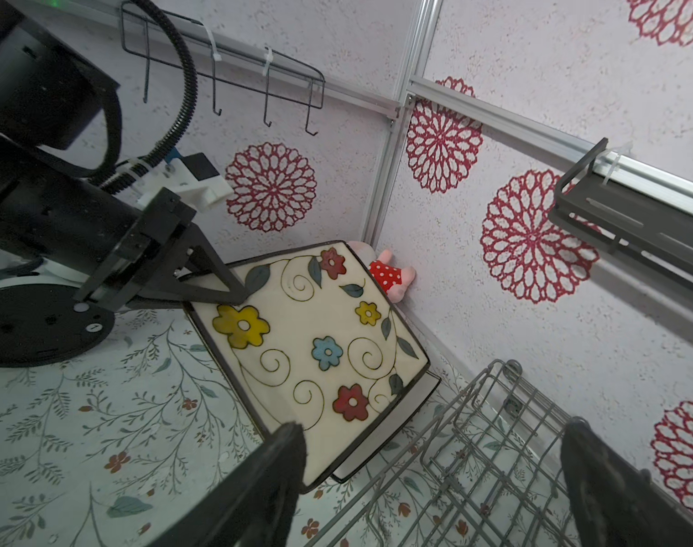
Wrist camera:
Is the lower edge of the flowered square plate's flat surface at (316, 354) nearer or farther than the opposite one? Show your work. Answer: Normal (right, down, forward): [0.41, -0.60, -0.69]
Result: nearer
